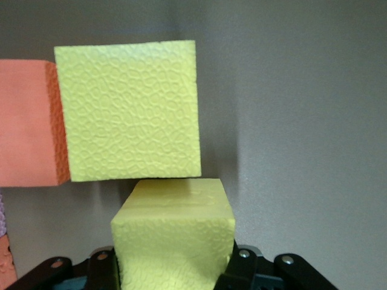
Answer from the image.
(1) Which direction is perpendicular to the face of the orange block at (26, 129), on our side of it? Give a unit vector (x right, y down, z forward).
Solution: [0.04, 0.15, -0.99]
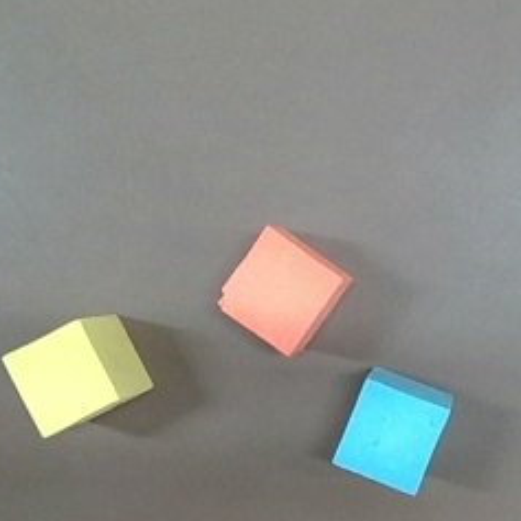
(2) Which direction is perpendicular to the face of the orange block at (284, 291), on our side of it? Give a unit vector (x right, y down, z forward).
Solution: [-0.26, -0.01, -0.96]
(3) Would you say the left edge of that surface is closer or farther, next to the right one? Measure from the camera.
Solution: Farther
